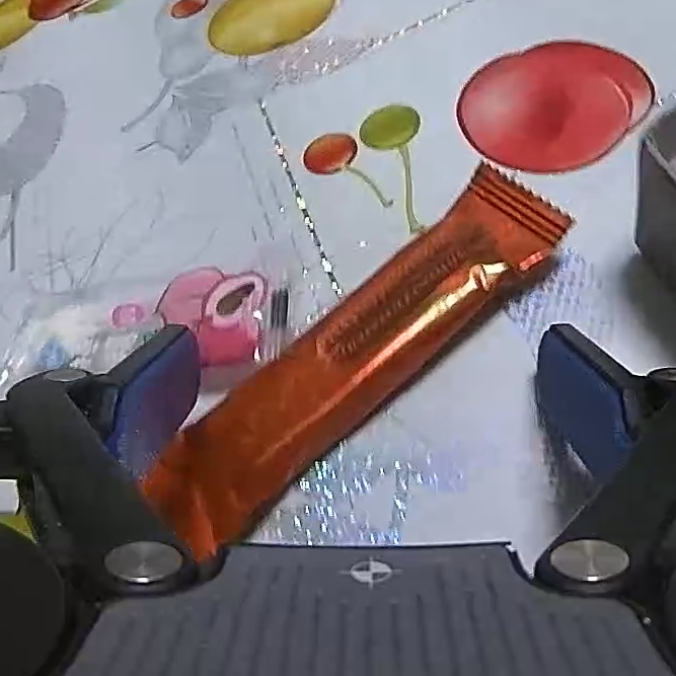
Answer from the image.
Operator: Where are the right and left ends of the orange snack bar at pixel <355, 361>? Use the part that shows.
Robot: <543, 189> and <162, 524>
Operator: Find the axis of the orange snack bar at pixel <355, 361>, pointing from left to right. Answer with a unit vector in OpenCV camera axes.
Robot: [0.75, -0.66, 0.12]
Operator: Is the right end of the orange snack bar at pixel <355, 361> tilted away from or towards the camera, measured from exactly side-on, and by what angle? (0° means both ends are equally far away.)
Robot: 7 degrees away
